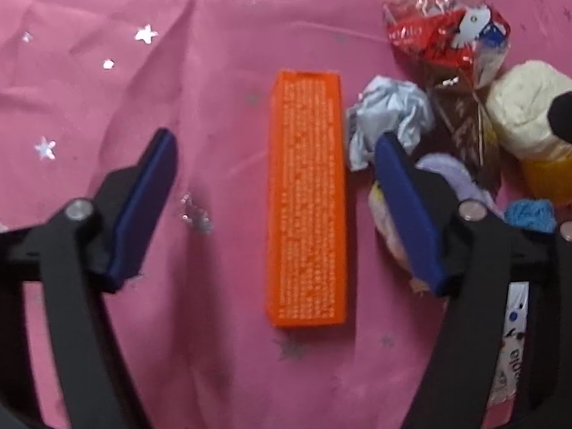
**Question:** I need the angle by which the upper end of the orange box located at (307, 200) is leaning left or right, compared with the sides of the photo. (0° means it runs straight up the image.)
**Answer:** Left by 1 degree

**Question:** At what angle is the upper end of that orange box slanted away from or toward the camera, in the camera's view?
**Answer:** Away by 8 degrees

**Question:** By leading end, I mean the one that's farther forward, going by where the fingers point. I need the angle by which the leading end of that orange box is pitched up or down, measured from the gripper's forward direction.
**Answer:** Up by 44 degrees

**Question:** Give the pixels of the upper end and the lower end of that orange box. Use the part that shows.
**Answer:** (303, 70) and (308, 329)

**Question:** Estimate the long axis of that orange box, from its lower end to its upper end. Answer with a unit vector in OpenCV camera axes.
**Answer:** (-0.01, -1.00, 0.08)

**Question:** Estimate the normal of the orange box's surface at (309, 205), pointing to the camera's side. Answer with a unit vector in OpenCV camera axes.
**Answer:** (0.10, -0.08, -0.99)

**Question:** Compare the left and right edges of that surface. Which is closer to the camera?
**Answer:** Left

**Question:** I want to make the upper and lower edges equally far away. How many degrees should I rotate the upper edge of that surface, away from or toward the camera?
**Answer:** Turn it toward the camera by 6 degrees

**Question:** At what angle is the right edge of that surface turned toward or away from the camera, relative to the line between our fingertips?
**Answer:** Away by 4 degrees

